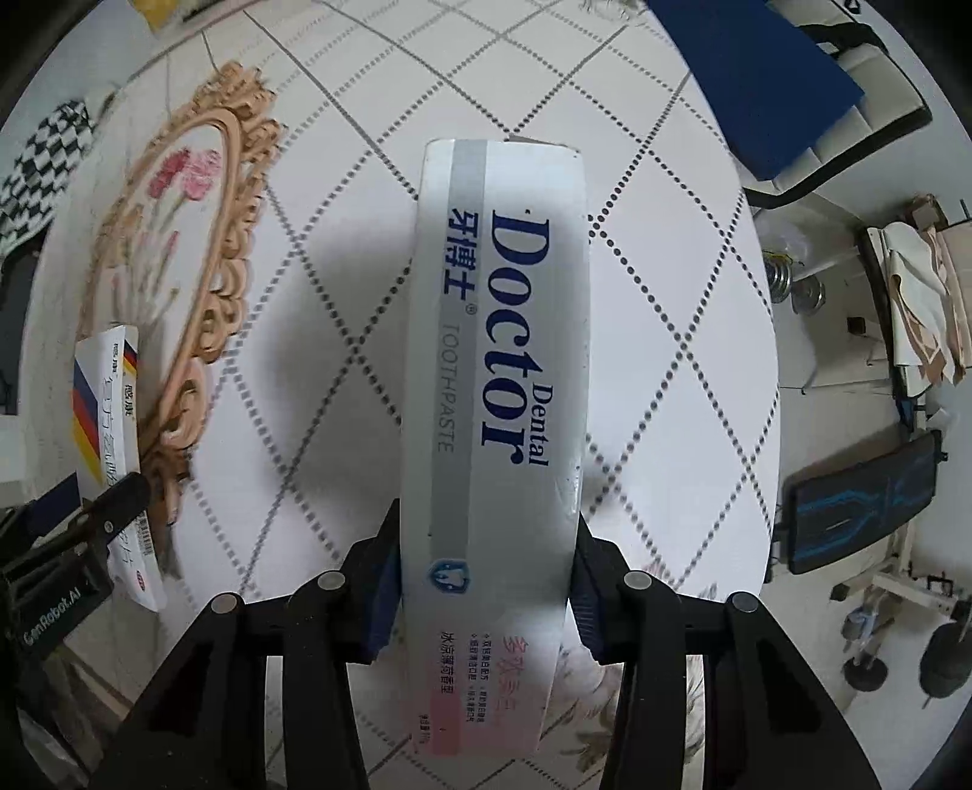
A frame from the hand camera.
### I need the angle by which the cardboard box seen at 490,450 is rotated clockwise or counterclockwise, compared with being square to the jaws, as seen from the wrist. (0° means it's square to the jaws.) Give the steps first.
Ends: upper 505,141; lower 470,757
Axis, lower to upper (right, down, forward): [0.05, -1.00, 0.00]
Fingers: [-0.01, -0.21, 0.98]
Result: 3 degrees clockwise.

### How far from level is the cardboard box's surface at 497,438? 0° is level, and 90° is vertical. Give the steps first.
Normal (right, down, forward): [0.02, 0.00, -1.00]
Up: [-0.02, -0.06, -1.00]
Result: 4 degrees.

